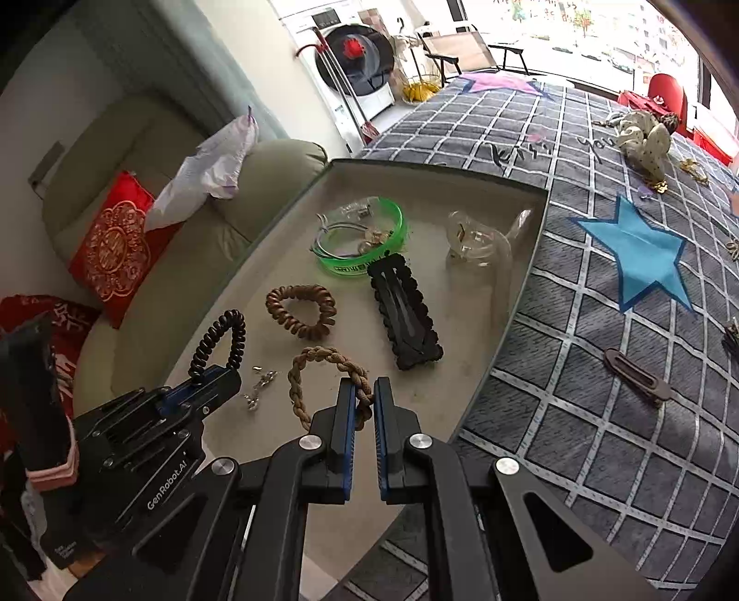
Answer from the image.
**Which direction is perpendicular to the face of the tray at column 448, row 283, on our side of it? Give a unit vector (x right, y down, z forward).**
(-0.30, -0.47, -0.83)

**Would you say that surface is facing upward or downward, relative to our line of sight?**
Upward.

